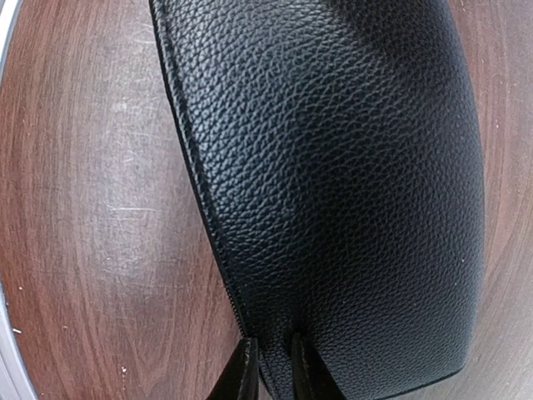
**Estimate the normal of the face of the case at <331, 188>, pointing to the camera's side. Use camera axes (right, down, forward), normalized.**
[0.07, 0.21, -0.98]

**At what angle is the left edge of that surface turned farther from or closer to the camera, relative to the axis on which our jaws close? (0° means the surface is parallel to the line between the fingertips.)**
closer by 5°

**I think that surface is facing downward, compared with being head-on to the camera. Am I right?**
yes

